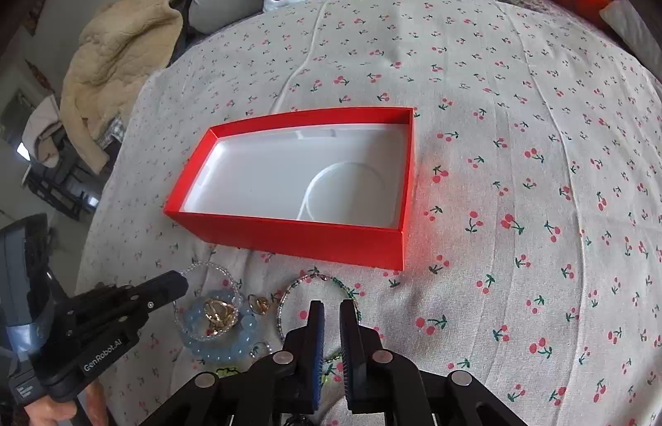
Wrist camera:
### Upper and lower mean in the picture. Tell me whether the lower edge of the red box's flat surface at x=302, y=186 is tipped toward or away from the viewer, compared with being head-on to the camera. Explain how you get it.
Normal (right, down, forward): x=-0.27, y=-0.40, z=-0.87
Result: toward the viewer

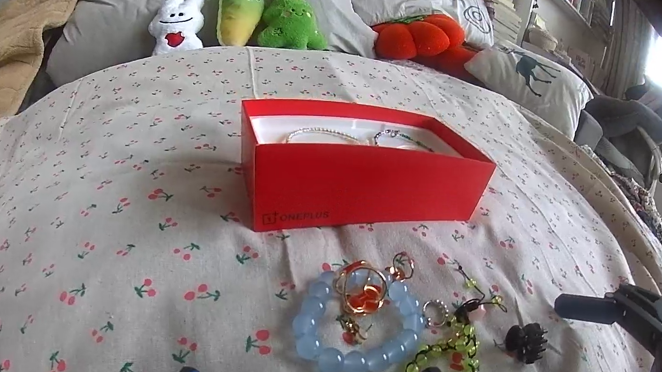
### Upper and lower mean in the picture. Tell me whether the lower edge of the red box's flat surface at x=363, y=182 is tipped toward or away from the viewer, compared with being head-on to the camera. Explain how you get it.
Normal (right, down, forward): x=0.29, y=0.51, z=-0.81
Result: away from the viewer

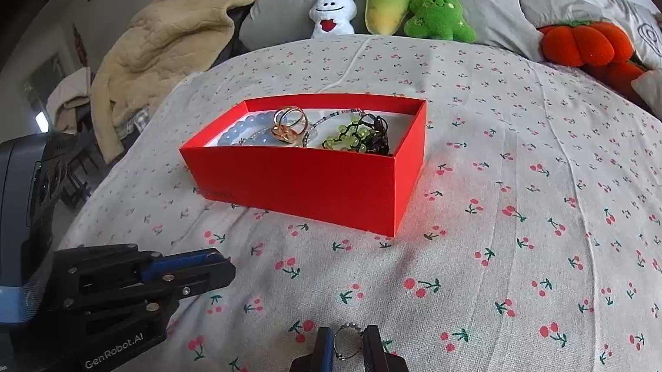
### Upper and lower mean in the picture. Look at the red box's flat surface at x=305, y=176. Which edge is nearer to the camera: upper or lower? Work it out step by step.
Normal (right, down, forward): x=-0.42, y=0.58, z=-0.69
Result: the upper edge

